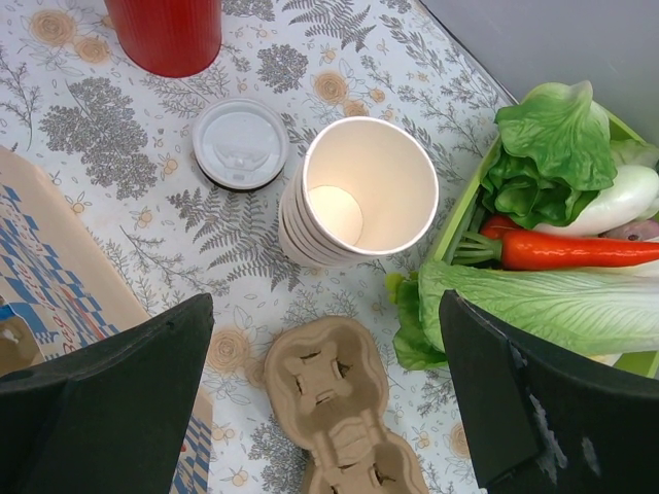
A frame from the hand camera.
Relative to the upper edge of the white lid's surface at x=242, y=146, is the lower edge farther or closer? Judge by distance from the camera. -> Closer.
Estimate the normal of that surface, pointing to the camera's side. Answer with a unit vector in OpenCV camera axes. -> (0.23, -0.18, -0.96)
